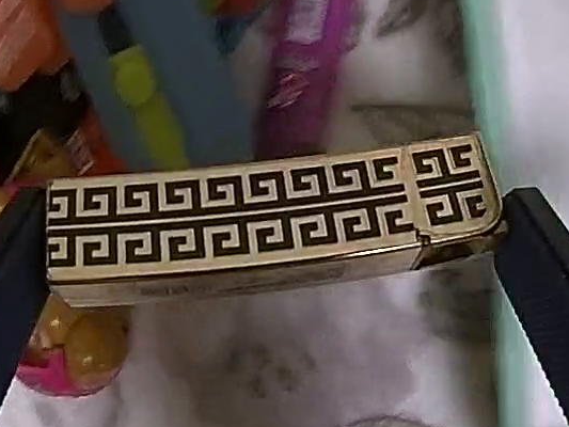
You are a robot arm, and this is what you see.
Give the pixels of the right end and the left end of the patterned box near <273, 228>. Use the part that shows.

<499, 179> and <43, 259>

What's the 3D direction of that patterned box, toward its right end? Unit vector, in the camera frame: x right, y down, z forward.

[0.98, -0.18, 0.06]

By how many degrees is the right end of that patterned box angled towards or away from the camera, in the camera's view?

away by 2 degrees

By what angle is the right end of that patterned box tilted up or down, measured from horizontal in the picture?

up by 10 degrees

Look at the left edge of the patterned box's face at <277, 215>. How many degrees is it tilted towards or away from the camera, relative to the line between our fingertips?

away by 1 degree

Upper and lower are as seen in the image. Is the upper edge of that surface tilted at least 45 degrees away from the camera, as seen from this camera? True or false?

false

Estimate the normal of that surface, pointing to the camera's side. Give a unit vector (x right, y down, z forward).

[0.00, -0.37, -0.93]

